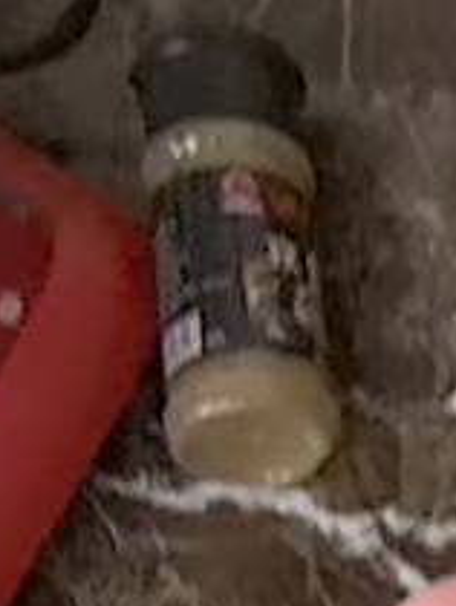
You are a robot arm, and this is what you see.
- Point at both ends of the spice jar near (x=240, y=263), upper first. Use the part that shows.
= (x=216, y=26) and (x=263, y=488)
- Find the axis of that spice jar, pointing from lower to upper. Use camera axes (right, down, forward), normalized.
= [-0.05, -0.86, 0.51]
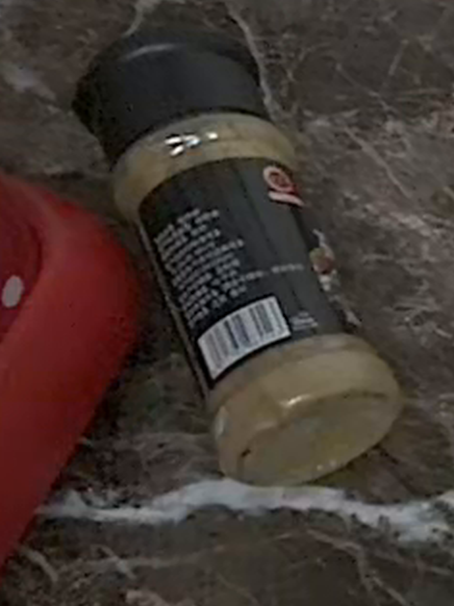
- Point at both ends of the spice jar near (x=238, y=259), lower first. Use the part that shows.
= (x=326, y=473) and (x=143, y=29)
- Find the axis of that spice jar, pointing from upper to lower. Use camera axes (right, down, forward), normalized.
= [0.31, 0.81, -0.49]
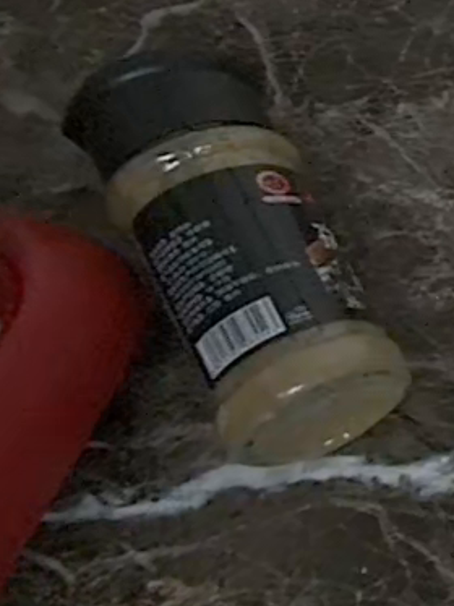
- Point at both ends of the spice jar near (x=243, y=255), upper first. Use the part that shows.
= (x=142, y=53) and (x=338, y=445)
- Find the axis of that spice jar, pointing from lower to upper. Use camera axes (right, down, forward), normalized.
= [-0.34, -0.80, 0.49]
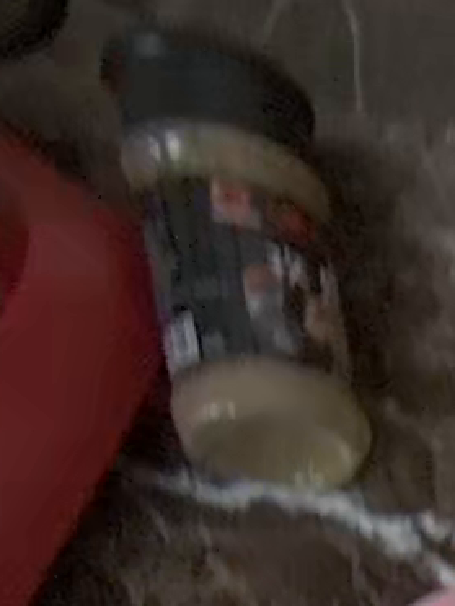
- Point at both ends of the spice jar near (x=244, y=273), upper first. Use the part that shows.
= (x=200, y=35) and (x=282, y=484)
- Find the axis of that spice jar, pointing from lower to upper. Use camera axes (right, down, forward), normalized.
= [-0.01, -0.85, 0.53]
